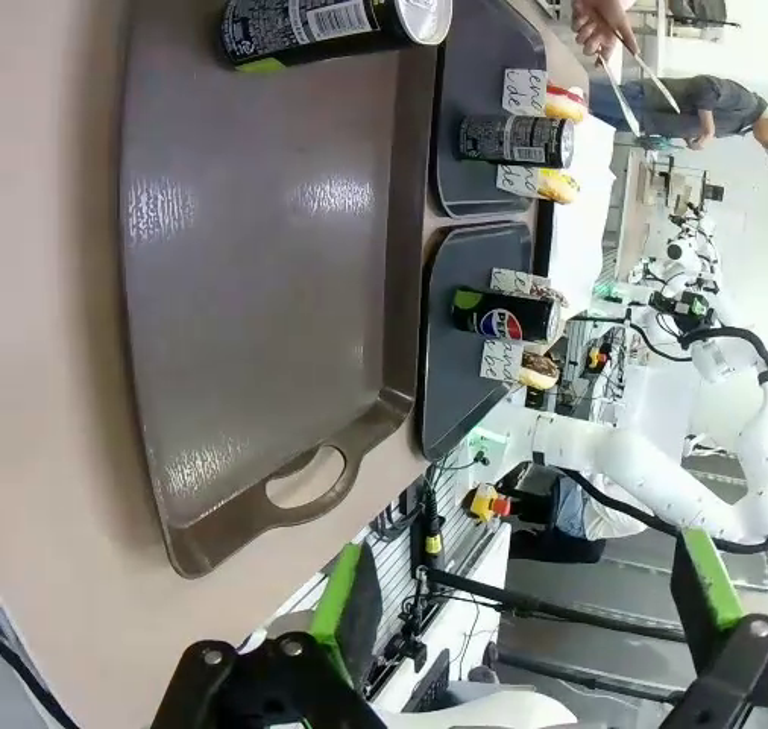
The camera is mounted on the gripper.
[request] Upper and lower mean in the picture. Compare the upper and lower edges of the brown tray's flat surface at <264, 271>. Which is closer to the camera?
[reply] upper
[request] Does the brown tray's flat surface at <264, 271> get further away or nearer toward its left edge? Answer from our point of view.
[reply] nearer
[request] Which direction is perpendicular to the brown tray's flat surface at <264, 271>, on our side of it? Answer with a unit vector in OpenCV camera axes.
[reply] [0.85, 0.19, -0.49]
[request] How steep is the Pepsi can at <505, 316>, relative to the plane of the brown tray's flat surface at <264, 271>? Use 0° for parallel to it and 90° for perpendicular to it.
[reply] 82°
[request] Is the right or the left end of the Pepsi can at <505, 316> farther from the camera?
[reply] left
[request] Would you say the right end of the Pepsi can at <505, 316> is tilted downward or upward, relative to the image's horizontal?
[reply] down
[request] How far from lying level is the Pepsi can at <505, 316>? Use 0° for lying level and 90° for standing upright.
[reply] 81°
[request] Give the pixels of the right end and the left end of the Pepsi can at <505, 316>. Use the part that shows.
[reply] <558, 325> and <452, 307>
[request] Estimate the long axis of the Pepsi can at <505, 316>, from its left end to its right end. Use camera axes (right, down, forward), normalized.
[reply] [0.77, 0.19, -0.61]
